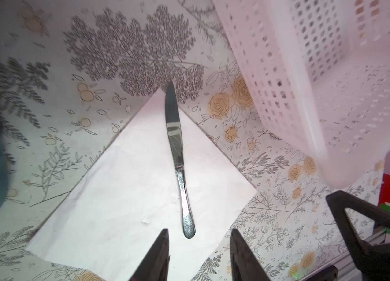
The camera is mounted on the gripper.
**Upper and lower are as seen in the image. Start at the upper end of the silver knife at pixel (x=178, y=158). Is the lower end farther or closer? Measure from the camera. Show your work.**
Ends: lower (x=190, y=238); upper (x=167, y=81)
Axis, upper to lower (right, down, forward): [0.12, 0.97, 0.20]
Result: Farther.

